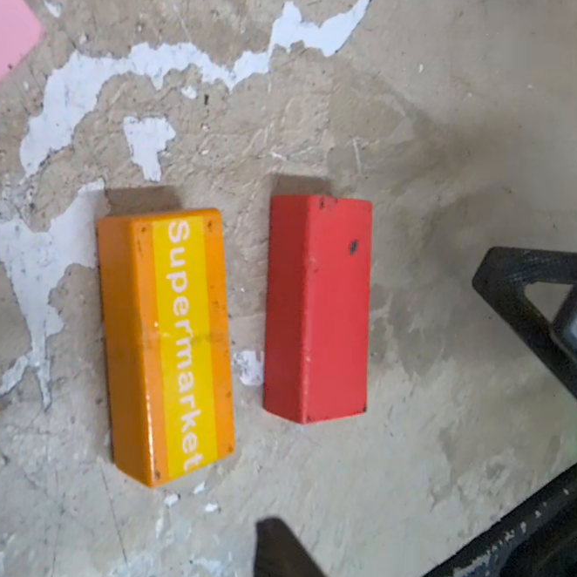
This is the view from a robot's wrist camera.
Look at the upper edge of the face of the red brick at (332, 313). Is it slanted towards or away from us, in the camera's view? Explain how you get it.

Normal (right, down, forward): [0.75, 0.07, -0.66]
Result: Towards.

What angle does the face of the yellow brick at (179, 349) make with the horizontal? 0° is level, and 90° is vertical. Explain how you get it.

Normal (right, down, forward): [0.76, 0.08, -0.65]
Up: [0.77, 0.08, -0.64]
Result: 1 degree.

